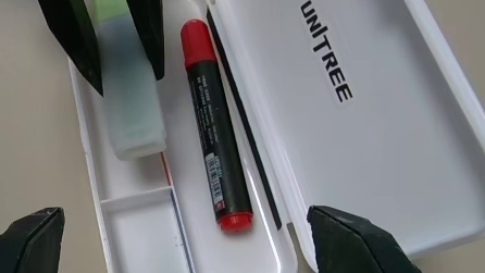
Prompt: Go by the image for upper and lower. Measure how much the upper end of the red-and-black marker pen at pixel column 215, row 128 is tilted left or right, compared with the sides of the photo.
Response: 12 degrees left

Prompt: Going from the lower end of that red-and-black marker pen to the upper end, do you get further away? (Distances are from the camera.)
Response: yes

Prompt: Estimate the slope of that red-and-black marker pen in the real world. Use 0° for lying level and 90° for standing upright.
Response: 1 degree

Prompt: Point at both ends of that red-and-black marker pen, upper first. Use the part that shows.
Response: column 190, row 20 and column 237, row 231

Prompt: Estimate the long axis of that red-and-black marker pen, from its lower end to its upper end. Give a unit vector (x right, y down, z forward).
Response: (-0.22, -0.88, 0.42)

